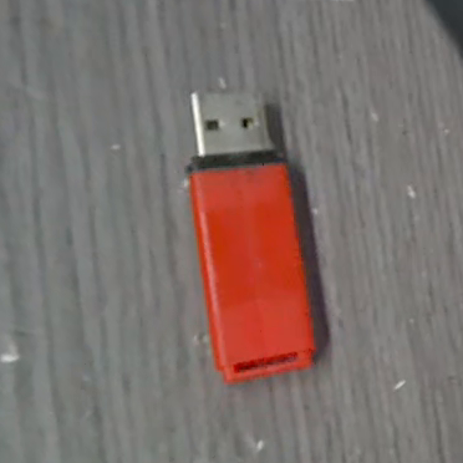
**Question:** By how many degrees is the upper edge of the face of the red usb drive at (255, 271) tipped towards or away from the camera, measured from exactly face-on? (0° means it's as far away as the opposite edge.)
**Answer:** Away from the camera by 10°.

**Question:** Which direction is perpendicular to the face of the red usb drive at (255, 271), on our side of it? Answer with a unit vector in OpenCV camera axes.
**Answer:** (-0.01, -0.22, -0.98)

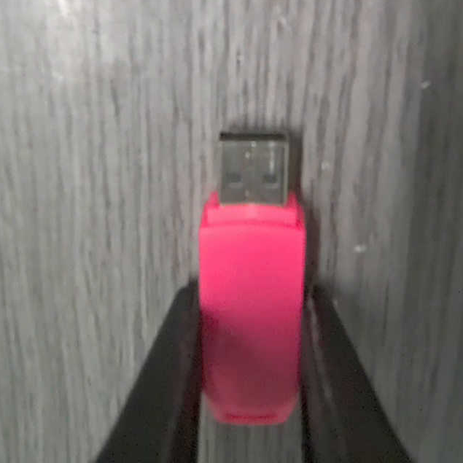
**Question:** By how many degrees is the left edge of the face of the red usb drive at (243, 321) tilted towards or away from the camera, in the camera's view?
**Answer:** Away from the camera by 6°.

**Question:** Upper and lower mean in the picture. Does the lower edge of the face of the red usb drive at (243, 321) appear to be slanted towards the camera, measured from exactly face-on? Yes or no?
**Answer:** No.

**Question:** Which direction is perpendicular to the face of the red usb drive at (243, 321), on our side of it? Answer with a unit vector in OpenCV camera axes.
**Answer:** (-0.11, 0.56, -0.82)

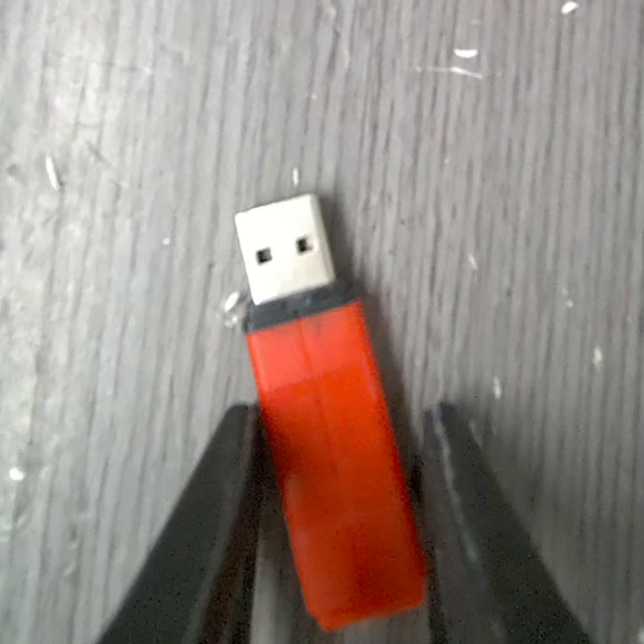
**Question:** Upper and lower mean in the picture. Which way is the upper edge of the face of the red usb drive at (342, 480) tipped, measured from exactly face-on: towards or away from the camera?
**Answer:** Towards the camera.

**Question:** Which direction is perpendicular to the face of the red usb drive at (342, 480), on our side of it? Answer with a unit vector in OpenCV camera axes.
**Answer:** (-0.08, 0.25, -0.96)

